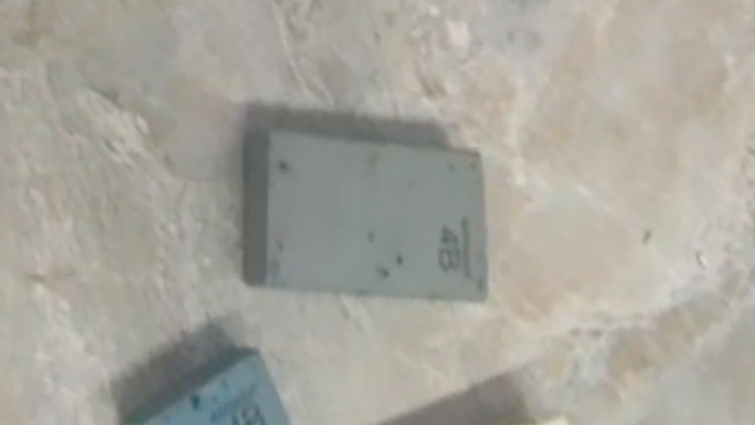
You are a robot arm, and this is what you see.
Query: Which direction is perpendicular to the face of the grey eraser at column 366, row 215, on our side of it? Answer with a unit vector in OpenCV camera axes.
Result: [0.51, -0.04, -0.86]
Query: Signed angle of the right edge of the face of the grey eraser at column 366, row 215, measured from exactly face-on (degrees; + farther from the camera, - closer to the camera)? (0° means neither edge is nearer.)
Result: 30
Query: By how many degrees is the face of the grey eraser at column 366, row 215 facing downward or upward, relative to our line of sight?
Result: 2 degrees upward
